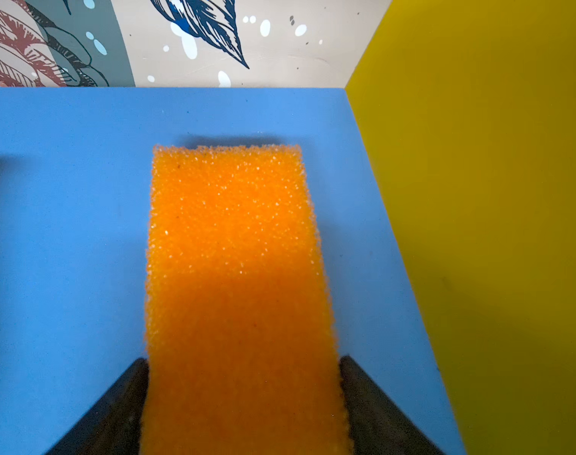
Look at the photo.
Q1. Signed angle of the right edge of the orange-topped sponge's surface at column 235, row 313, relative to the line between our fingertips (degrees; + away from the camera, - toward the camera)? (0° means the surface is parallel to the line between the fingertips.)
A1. 4

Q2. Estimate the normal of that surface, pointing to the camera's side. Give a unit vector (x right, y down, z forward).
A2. x=0.23, y=-0.42, z=-0.88

